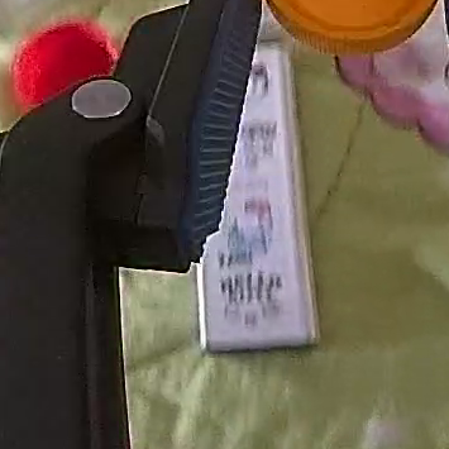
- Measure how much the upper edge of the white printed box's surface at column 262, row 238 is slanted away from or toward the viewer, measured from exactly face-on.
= Away by 13°.
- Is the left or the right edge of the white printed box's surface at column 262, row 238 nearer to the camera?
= Right.
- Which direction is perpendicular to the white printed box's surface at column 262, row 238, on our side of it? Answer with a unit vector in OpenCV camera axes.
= (-0.20, -0.25, -0.95)
